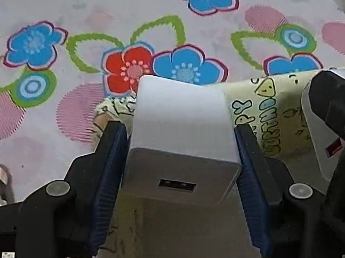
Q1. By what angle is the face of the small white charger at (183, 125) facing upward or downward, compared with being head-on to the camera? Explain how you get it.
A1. Normal (right, down, forward): x=0.19, y=-0.73, z=-0.65
Result: 49 degrees upward

